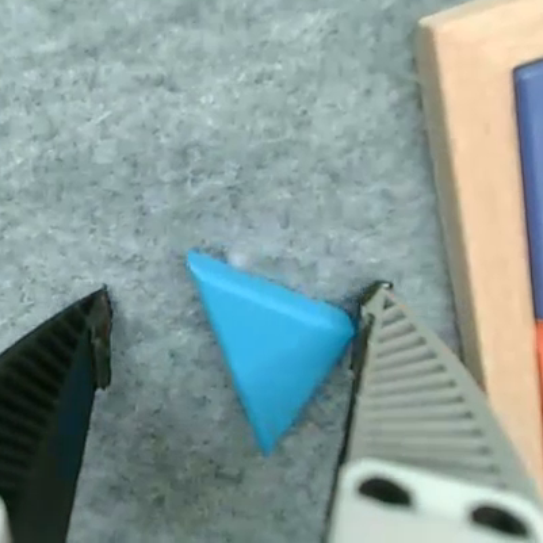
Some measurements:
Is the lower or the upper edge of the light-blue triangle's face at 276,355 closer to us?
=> upper
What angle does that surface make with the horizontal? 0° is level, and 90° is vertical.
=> 6°
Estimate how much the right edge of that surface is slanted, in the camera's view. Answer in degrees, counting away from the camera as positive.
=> 7
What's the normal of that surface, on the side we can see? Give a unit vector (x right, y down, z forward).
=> (0.10, 0.43, -0.90)
